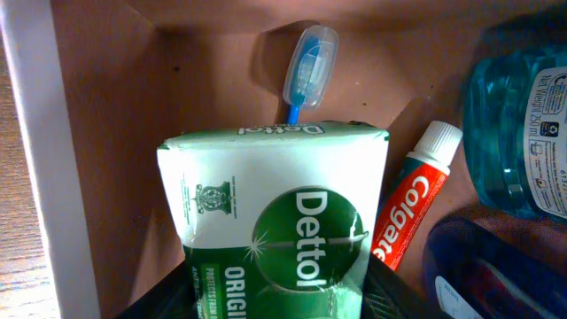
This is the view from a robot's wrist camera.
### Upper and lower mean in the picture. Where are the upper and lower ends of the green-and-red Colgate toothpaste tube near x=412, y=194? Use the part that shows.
x=447, y=123 and x=378, y=261

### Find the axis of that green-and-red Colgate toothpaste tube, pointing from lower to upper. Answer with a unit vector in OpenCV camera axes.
x=0.43, y=-0.90, z=-0.05

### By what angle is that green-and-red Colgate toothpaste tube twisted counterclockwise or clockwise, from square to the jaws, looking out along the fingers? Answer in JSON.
{"direction": "CW", "degrees": 27}

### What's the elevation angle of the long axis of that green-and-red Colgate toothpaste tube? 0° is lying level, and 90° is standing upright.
4°.

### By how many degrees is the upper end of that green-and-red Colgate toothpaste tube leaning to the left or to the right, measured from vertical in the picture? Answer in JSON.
{"direction": "right", "degrees": 27}

